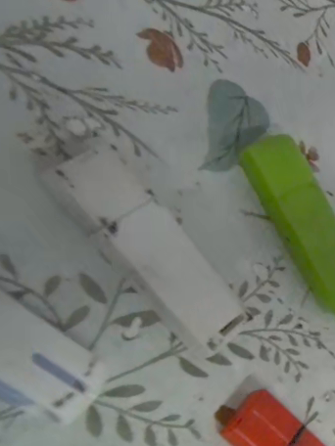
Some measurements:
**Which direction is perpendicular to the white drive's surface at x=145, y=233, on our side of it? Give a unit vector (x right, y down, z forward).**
[0.41, -0.34, -0.85]

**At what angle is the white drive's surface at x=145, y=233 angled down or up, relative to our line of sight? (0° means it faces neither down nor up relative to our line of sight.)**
21 degrees up

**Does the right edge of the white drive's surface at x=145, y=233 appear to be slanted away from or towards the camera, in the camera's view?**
Away

